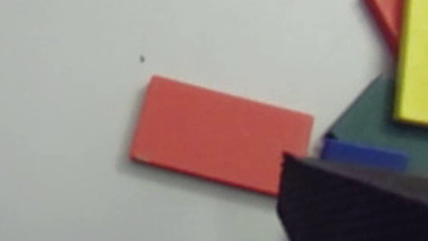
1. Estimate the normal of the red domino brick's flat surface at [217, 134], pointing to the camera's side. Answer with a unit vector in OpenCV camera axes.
x=0.11, y=-0.16, z=-0.98
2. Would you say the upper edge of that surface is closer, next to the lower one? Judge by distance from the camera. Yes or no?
No.
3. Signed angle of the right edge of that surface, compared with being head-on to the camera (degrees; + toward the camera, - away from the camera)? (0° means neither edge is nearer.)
-7
